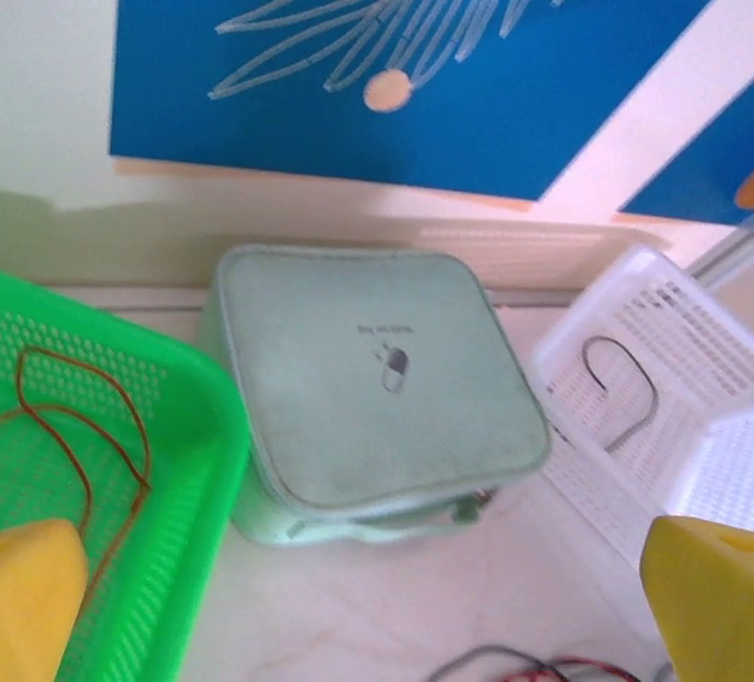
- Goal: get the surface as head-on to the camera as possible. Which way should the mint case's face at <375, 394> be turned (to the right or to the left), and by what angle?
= Turn it 28° left
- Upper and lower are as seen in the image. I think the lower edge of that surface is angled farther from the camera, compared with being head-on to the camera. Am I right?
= No
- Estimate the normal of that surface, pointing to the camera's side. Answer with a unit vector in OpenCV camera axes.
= (0.42, -0.52, -0.75)
